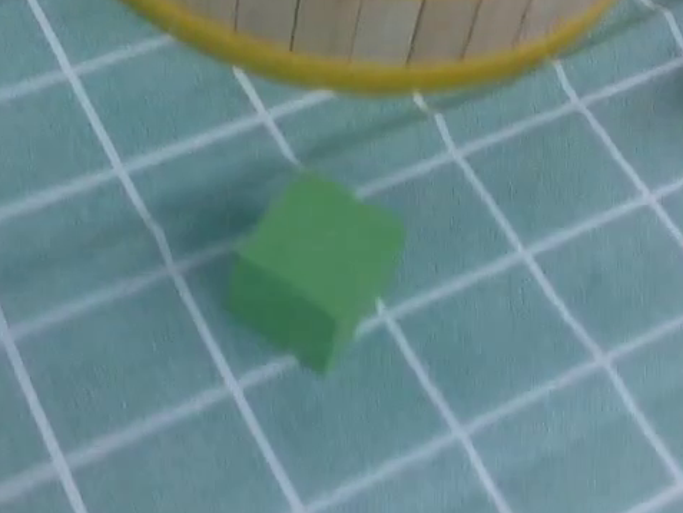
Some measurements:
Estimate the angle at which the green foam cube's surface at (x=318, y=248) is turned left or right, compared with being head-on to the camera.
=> right by 9 degrees
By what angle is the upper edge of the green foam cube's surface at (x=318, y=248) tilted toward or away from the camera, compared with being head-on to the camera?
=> away by 29 degrees
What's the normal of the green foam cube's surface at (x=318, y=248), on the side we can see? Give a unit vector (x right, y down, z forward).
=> x=0.16, y=-0.48, z=-0.86
